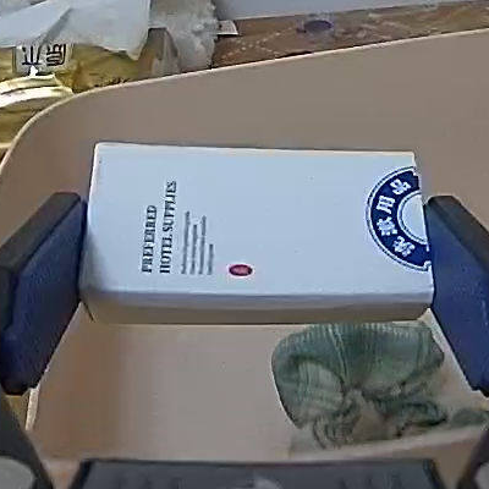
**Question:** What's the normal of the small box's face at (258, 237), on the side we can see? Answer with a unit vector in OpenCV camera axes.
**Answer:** [0.04, -0.49, -0.87]

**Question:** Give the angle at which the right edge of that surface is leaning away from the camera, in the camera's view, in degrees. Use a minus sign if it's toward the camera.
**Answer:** 4

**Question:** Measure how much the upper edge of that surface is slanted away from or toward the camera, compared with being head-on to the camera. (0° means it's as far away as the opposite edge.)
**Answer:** 30° away

